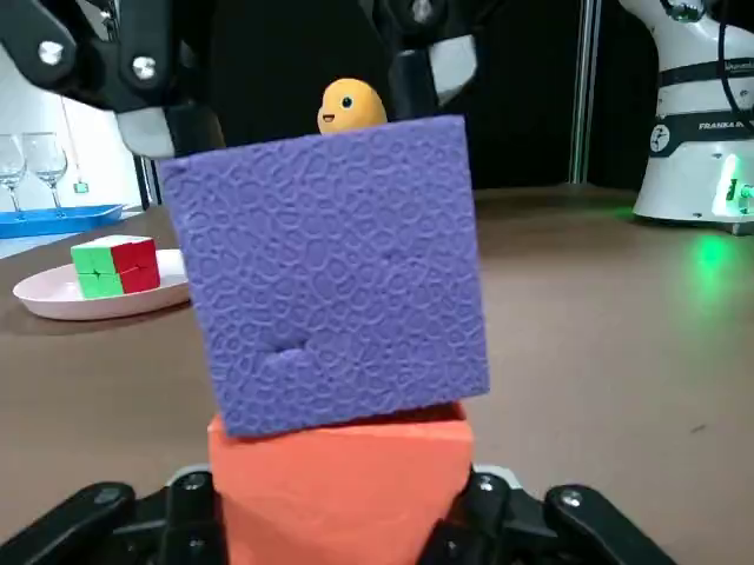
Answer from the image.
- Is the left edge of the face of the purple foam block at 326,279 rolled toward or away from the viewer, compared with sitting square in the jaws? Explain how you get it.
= Normal (right, down, forward): x=0.13, y=0.22, z=-0.97
Line between the fingertips: x=1.00, y=0.00, z=-0.02
Result: toward the viewer
